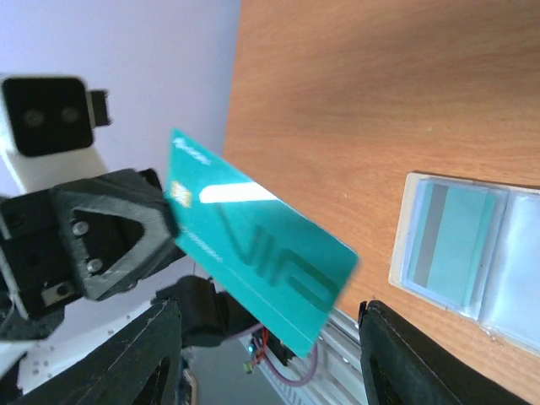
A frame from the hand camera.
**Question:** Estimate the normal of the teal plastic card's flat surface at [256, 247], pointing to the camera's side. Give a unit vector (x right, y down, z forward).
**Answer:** x=-0.62, y=0.28, z=-0.74

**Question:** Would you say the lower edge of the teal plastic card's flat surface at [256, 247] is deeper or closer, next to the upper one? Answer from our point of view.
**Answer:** deeper

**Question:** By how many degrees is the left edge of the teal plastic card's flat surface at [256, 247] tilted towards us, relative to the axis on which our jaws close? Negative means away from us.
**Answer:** -38

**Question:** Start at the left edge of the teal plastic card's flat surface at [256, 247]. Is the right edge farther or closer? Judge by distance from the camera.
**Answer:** closer

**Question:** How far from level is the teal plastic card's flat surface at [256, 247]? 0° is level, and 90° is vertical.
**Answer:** 27 degrees

